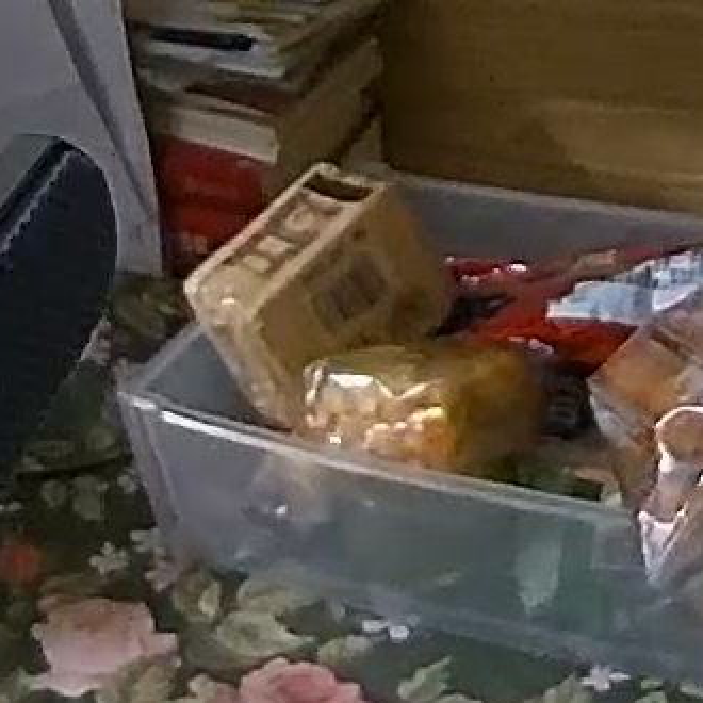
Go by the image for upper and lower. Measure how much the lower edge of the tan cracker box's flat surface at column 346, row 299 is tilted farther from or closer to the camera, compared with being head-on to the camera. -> 9° farther
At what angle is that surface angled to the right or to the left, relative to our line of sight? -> 36° right
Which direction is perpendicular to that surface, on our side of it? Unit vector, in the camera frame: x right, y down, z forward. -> [0.58, 0.15, -0.80]
